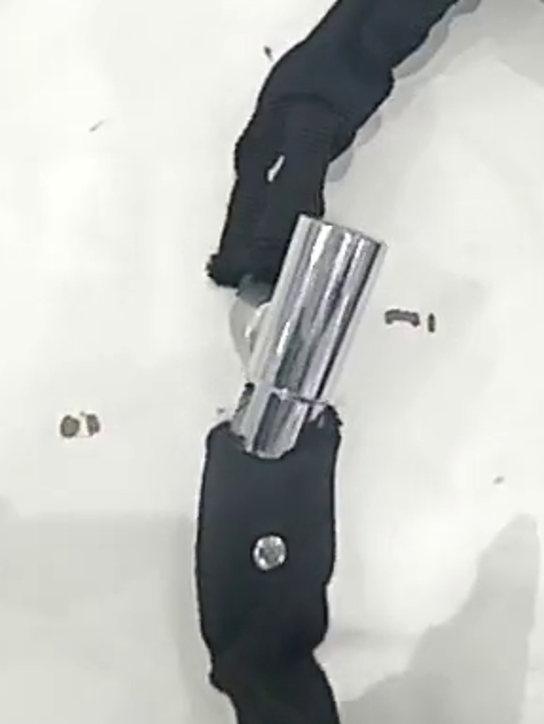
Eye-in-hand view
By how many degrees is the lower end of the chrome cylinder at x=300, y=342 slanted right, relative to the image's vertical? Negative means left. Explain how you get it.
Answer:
Ends: lower x=252, y=454; upper x=348, y=227
Result: -23
